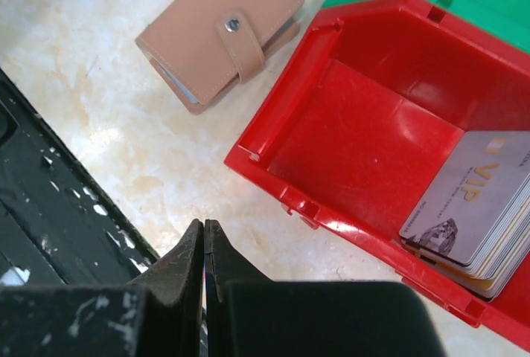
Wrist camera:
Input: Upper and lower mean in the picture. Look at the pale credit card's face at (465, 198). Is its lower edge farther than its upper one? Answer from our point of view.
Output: Nope.
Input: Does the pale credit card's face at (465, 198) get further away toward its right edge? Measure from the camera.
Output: Nope.
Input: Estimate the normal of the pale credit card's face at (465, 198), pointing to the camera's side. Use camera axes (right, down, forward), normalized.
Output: x=-0.79, y=-0.53, z=-0.29
